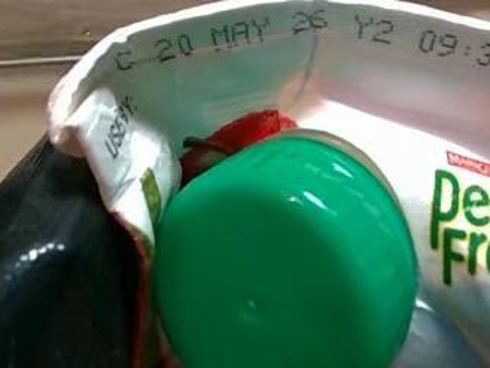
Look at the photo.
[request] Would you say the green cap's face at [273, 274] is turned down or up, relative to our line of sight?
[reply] down
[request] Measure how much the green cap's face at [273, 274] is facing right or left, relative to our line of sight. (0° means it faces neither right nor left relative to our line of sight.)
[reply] left by 19 deg
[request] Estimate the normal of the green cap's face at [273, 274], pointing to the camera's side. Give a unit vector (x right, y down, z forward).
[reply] x=-0.33, y=0.31, z=-0.89
